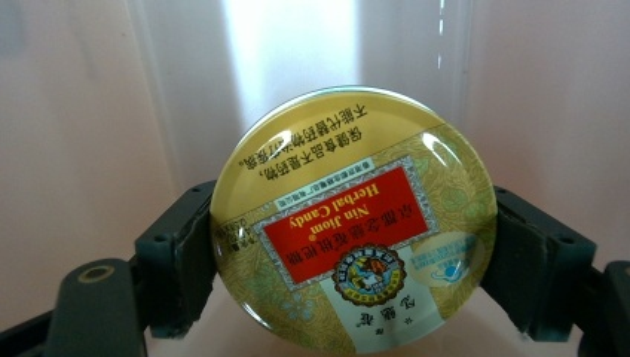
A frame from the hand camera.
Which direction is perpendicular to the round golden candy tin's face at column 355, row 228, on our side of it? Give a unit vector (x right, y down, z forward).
[-0.02, 0.28, -0.96]
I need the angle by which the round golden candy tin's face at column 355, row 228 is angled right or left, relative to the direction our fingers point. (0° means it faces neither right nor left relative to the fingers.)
2° left
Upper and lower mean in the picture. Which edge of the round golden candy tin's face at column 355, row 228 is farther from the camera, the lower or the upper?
Lower
